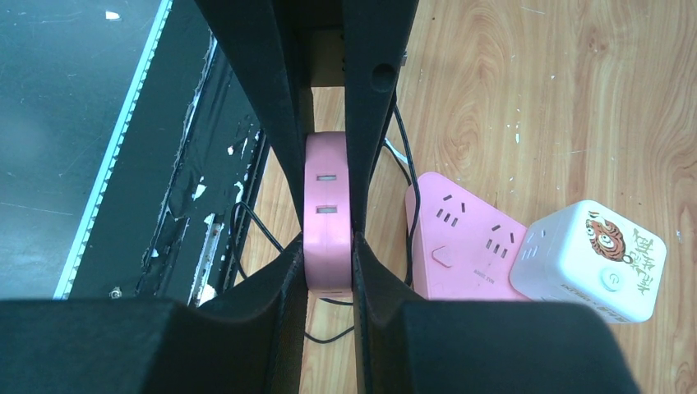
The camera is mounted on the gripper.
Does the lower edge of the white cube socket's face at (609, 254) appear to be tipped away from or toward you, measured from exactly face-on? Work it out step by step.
Normal (right, down, forward): (0.09, -0.34, -0.94)
Result: toward
